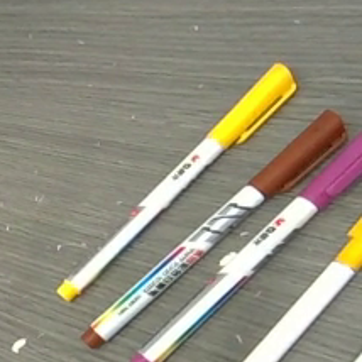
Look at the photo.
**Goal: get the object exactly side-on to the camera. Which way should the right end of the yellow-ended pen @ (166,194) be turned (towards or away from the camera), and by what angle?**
turn it towards the camera by 9°

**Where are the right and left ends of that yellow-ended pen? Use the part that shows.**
(291,70) and (62,297)

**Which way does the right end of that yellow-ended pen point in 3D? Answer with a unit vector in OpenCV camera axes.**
[0.66, -0.73, 0.17]

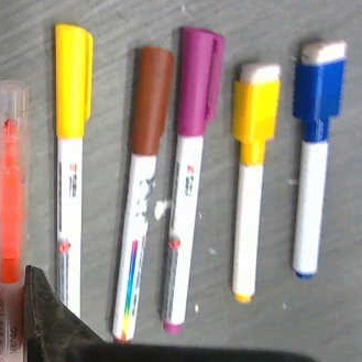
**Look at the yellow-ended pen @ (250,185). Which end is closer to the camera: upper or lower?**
upper

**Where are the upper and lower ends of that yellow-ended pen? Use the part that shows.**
(260,63) and (240,302)

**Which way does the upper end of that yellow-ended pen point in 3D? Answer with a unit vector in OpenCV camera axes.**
[-0.01, -0.91, -0.40]

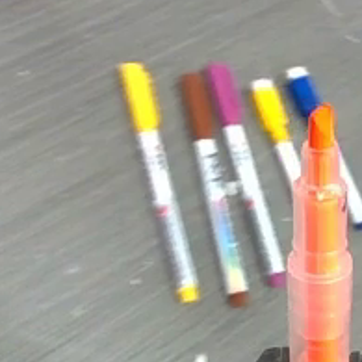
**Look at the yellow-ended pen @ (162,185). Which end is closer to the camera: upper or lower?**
lower

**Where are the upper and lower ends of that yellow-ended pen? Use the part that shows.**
(132,62) and (191,302)

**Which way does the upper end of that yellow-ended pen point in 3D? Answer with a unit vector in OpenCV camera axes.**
[-0.22, -0.93, 0.29]

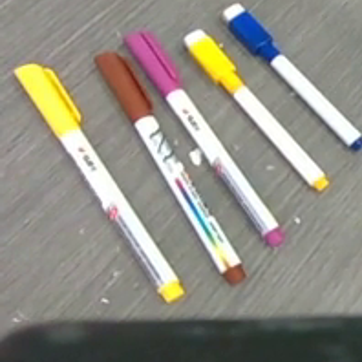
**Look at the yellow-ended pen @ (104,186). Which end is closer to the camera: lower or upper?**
lower

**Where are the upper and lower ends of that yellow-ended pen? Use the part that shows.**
(27,63) and (176,300)

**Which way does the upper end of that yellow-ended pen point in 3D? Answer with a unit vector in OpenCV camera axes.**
[-0.48, -0.83, 0.28]

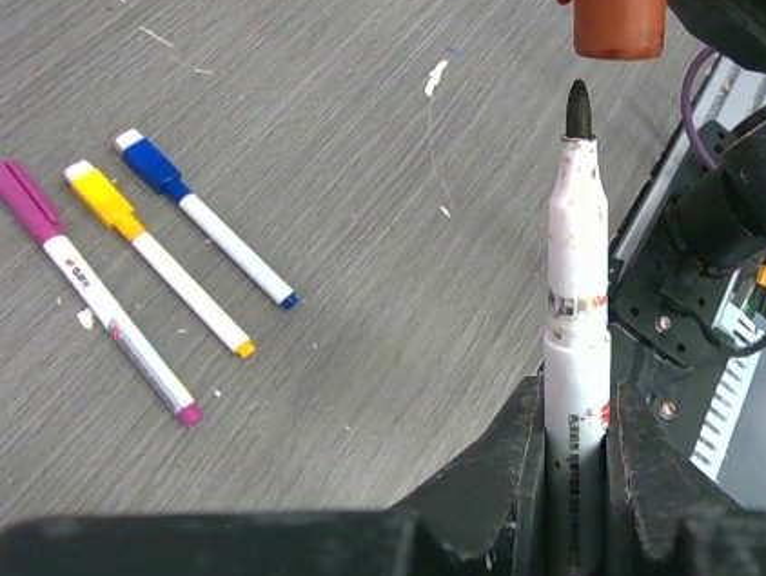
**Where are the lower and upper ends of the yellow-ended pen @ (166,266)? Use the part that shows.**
(249,355) and (71,165)

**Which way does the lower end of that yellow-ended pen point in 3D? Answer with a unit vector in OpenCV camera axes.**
[0.65, 0.76, -0.04]

